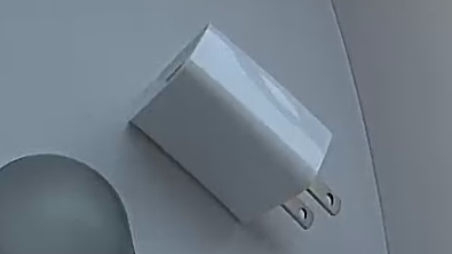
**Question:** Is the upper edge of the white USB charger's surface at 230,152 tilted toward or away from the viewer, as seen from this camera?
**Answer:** toward

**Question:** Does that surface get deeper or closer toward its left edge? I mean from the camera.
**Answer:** deeper

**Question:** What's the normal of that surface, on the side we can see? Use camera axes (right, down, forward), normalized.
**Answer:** [-0.25, 0.69, -0.68]

